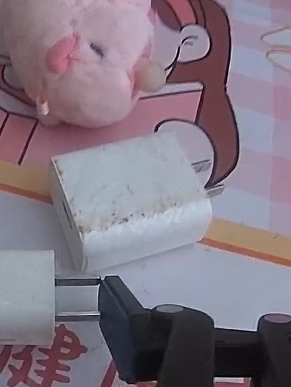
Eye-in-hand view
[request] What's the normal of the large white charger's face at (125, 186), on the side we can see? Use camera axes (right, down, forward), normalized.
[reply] (0.15, -0.55, -0.82)
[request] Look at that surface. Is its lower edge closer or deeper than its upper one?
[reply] Closer
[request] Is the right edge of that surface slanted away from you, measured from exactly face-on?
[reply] Yes
